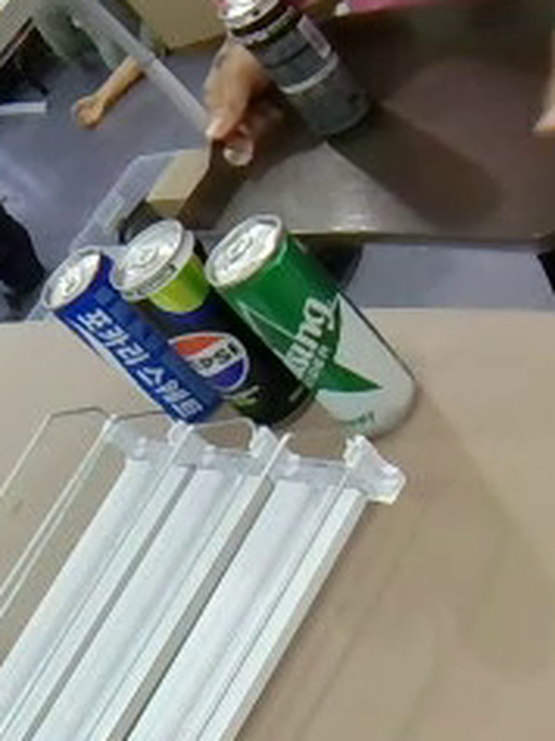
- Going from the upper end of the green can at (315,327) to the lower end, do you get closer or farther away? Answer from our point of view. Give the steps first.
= Ends: lower (398,424); upper (229,234)
Axis, upper to lower (right, down, forward): [0.60, 0.65, 0.46]
Result: farther away
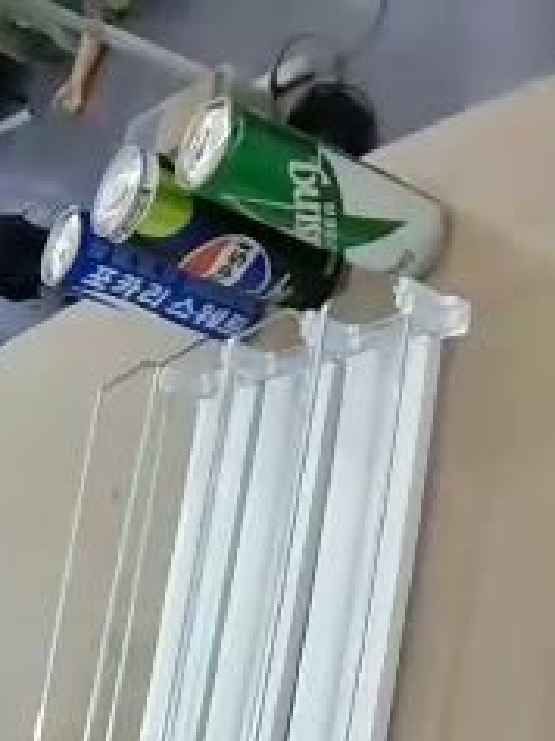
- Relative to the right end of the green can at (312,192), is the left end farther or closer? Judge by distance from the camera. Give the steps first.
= Ends: left (183,138); right (439,252)
Axis, right to left (right, down, forward): [-0.85, -0.31, -0.43]
Result: closer
